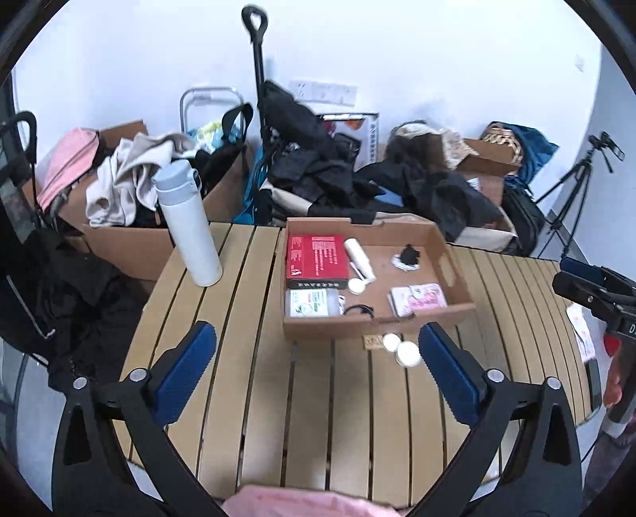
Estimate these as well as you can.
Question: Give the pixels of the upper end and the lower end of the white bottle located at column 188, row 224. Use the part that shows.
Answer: column 170, row 163 and column 211, row 284

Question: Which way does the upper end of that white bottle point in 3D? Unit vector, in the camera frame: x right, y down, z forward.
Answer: (0.08, -0.67, -0.74)

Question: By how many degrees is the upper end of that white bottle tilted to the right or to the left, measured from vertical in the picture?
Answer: Left by 19 degrees

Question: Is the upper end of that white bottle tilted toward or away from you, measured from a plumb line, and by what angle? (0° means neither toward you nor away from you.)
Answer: 0 degrees

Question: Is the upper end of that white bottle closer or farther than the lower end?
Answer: Closer

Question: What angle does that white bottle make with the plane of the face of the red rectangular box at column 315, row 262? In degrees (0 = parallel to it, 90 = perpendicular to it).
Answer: 88 degrees

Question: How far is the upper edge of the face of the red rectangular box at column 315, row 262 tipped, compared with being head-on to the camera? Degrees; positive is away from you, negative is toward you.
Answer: 39

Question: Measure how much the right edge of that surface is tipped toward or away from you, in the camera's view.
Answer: Away by 5 degrees

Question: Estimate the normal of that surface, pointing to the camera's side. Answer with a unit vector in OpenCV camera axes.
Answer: (0.07, -0.65, -0.76)

